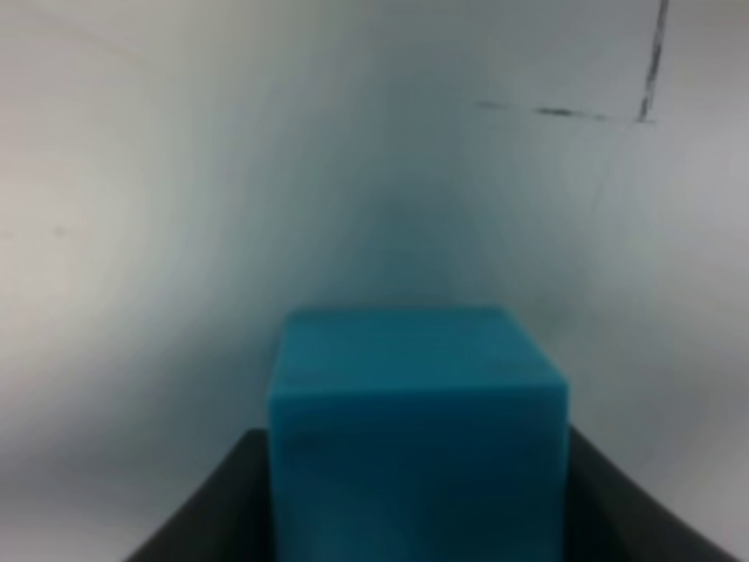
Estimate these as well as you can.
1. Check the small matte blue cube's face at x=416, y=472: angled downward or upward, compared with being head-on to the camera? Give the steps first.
Normal (right, down, forward): (0.05, 0.17, -0.98)
Result: down
